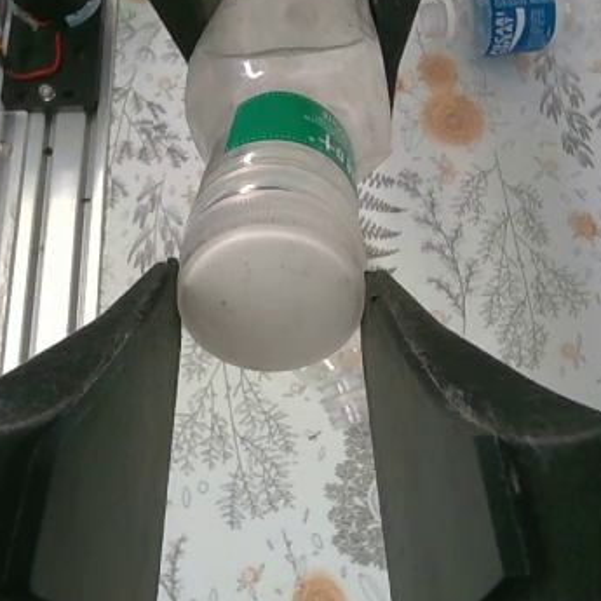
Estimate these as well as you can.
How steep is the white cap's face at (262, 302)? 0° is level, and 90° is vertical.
48 degrees.
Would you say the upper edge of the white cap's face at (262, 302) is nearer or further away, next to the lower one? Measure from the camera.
Nearer.
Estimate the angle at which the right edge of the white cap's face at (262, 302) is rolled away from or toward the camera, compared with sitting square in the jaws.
0 degrees.
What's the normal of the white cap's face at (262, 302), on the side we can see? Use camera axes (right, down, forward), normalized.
(0.01, 0.57, -0.82)
